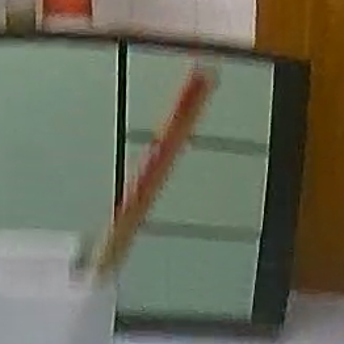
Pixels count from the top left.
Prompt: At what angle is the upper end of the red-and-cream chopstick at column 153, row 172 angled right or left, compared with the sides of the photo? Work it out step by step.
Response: Ends: upper column 209, row 67; lower column 97, row 278
Result: right by 28 degrees

